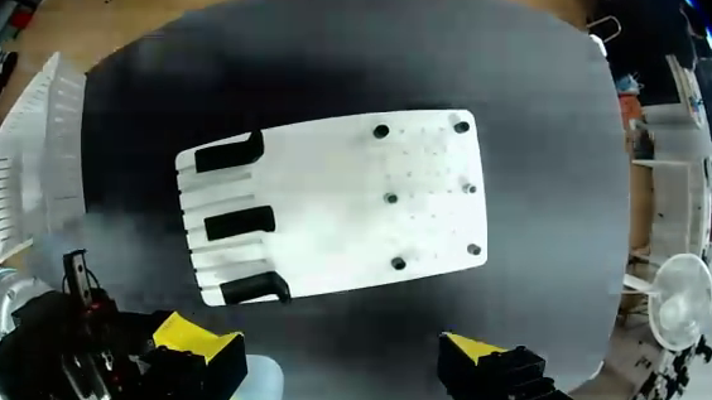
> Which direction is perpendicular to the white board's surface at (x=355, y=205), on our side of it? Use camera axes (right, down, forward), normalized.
x=0.09, y=0.03, z=-1.00
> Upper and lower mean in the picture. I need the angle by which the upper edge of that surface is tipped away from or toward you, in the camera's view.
Toward by 3°.
